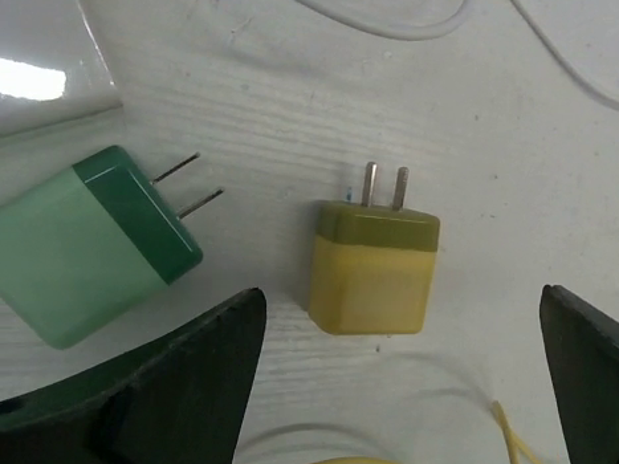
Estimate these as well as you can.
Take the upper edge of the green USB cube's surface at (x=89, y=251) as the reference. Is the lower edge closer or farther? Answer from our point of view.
Farther

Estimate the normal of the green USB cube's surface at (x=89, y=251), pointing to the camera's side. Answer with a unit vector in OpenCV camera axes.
(0.24, 0.14, -0.96)

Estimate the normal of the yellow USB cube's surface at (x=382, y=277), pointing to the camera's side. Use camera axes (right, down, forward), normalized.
(0.26, 0.17, -0.95)

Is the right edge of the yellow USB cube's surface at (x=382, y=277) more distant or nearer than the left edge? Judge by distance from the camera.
More distant

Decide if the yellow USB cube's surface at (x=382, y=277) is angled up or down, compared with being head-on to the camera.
Down

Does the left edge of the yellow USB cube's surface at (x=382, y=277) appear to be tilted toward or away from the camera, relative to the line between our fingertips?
Toward the camera

